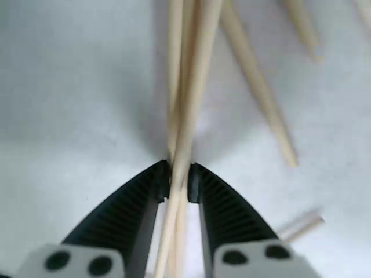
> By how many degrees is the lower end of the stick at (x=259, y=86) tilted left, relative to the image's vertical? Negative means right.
-25
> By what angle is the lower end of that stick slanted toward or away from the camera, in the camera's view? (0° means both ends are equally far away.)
22° away
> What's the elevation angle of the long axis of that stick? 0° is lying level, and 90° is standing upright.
0°
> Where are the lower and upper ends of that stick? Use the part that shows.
(x=296, y=165) and (x=220, y=2)
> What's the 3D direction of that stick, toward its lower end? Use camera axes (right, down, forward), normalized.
[0.51, 0.78, 0.38]
